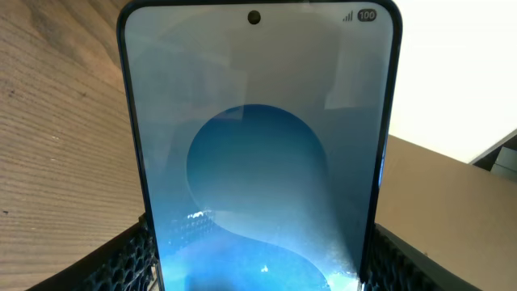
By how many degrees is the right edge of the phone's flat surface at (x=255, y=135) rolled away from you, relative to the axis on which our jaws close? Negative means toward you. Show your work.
Normal (right, down, forward): (-0.04, 0.31, -0.95)
Line between the fingertips: (1.00, 0.01, -0.01)
Result: -2

